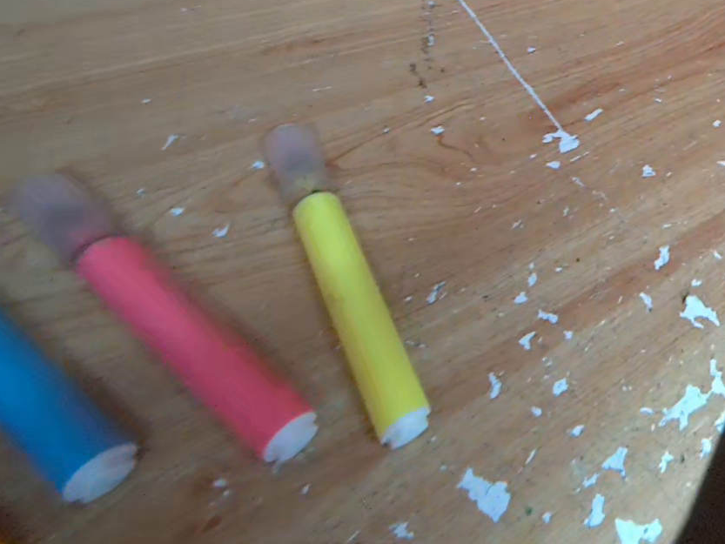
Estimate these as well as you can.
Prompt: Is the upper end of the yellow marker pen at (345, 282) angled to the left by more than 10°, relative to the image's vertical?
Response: yep

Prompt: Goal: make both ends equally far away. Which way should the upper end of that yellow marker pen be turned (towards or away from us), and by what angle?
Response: turn it 30° towards us

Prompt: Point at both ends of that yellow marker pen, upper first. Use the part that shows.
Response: (280, 126) and (411, 440)

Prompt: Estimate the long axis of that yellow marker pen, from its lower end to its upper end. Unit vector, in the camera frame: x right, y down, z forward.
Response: x=-0.37, y=-0.80, z=0.48

